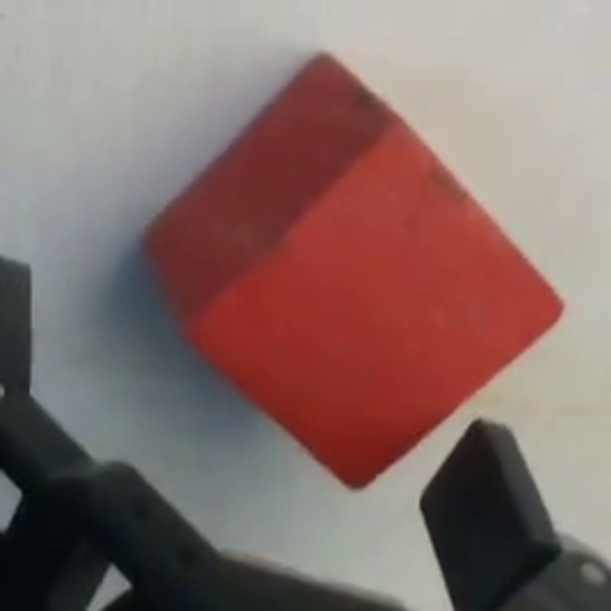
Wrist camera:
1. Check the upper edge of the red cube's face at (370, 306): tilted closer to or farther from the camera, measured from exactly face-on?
closer
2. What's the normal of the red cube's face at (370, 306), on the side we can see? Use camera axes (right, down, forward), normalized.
(0.22, 0.33, -0.92)
